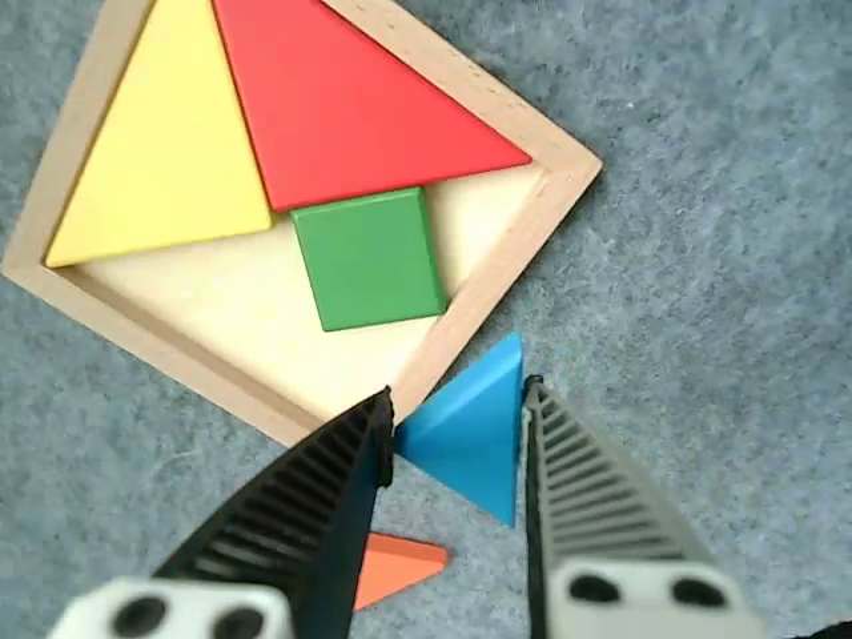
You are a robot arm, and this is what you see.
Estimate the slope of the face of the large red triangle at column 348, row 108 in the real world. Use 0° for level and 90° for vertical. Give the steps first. Normal (right, down, forward): (-0.07, 0.35, -0.94)
Up: (-0.08, 0.36, -0.93)
Result: 1°
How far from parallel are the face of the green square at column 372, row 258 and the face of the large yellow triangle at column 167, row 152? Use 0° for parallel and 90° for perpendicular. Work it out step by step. Normal (right, down, forward): (-0.09, 0.37, -0.92)
Other normal: (-0.10, 0.35, -0.93)
Result: 2°
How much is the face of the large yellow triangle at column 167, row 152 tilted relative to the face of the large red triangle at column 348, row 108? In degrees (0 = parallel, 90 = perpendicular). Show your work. Normal (right, down, forward): (-0.10, 0.35, -0.93)
Other normal: (-0.07, 0.35, -0.94)
Result: 2°
